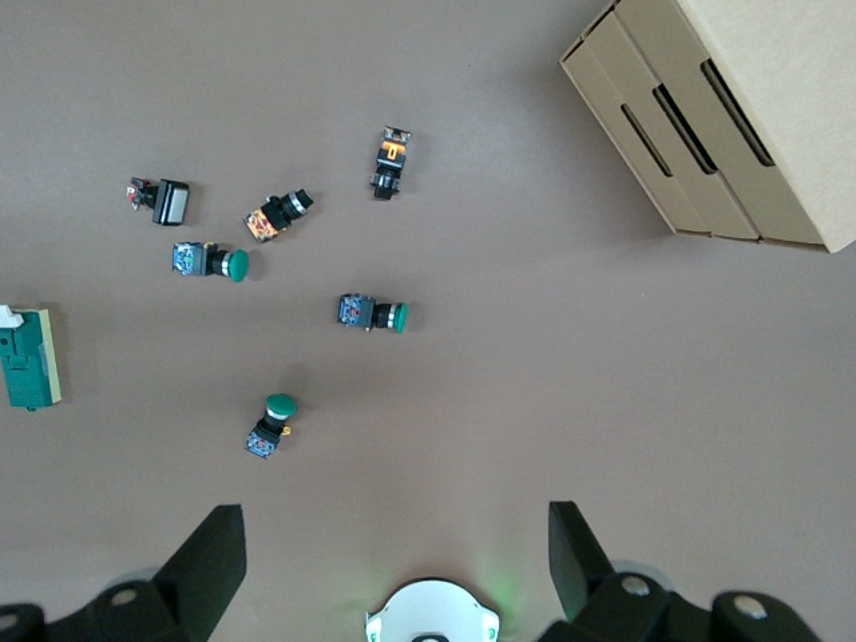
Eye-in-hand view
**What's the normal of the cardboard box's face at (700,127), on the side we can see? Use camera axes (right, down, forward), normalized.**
(-0.78, 0.60, 0.14)

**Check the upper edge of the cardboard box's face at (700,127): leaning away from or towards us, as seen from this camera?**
towards us

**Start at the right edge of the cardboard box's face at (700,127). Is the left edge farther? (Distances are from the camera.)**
yes

